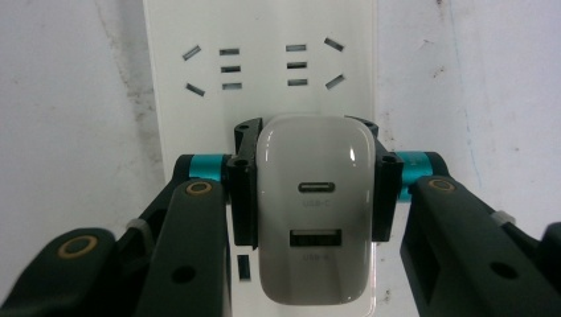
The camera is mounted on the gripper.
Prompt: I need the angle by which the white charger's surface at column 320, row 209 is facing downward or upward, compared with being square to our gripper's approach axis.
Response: upward by 9°

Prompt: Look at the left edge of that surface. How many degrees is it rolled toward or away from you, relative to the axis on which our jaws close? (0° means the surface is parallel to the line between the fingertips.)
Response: away from me by 1°

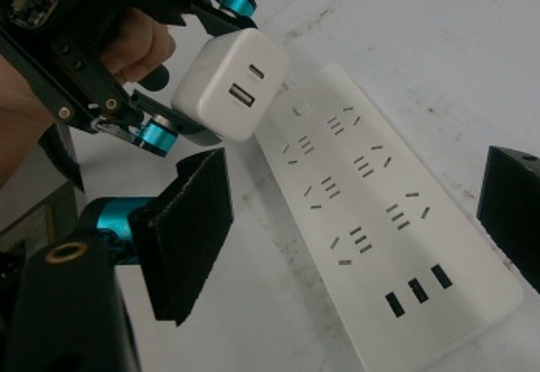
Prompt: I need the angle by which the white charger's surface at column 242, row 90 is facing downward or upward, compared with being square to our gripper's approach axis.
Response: upward by 7°

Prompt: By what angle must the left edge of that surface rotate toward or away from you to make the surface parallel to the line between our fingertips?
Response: turn it away from me by 27°

